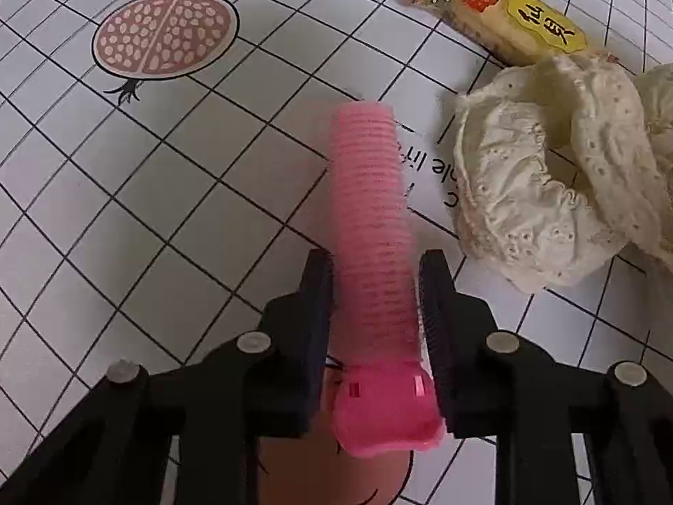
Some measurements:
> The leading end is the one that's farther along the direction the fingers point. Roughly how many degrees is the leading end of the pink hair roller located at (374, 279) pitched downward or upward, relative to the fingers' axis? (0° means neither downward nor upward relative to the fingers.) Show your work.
Ends: upper (359, 102); lower (390, 454)
Axis, lower to upper (right, down, forward): (-0.05, -0.96, 0.28)
Fingers: (0.06, -0.48, 0.88)
Result: up by 45°
